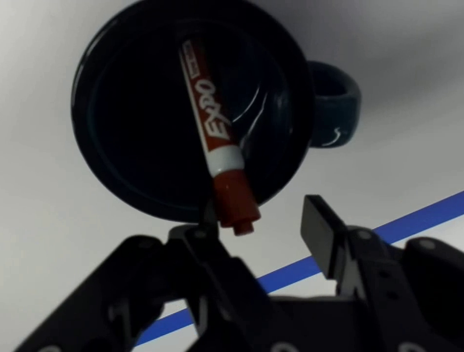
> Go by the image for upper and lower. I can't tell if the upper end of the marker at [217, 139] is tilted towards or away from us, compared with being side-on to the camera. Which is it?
away from us
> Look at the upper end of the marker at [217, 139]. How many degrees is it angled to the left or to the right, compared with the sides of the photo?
to the left by 17°
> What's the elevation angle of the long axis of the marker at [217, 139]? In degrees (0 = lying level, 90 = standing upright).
51°
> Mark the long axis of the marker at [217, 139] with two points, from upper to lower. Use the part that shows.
[187, 39] and [246, 234]
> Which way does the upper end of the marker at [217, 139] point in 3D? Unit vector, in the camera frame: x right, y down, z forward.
(-0.27, -0.90, 0.33)
